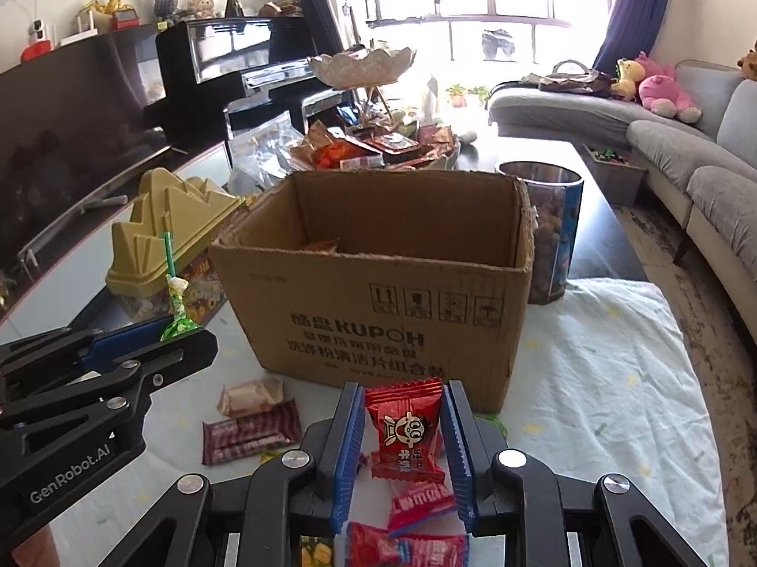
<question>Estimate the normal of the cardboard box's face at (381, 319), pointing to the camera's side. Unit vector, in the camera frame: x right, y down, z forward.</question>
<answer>[-0.31, 0.62, -0.72]</answer>
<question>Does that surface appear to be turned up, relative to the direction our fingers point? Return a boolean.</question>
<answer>False</answer>
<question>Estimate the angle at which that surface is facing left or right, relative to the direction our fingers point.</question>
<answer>Left by 17 degrees.</answer>
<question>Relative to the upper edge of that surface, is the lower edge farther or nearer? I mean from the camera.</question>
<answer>Farther.</answer>
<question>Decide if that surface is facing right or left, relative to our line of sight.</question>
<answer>Left.</answer>
